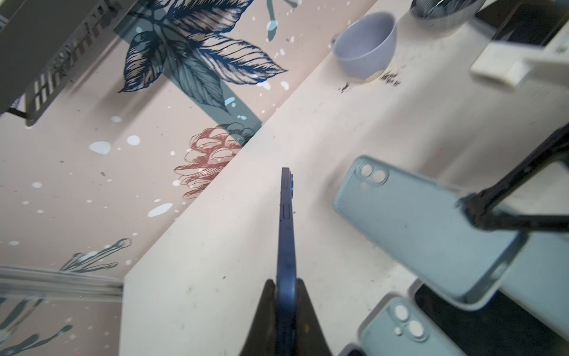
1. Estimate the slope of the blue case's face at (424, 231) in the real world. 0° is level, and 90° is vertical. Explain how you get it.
Normal (right, down, forward): x=-0.67, y=-0.31, z=-0.68
Up: x=-0.51, y=-0.46, z=-0.73
Result: 13°
